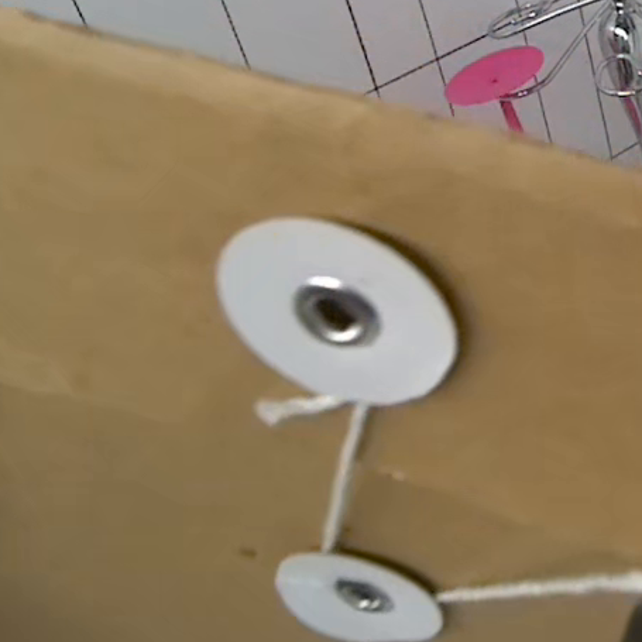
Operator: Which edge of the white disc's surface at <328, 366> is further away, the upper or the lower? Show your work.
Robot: Normal (right, down, forward): x=-0.46, y=0.67, z=-0.58
Result: Lower
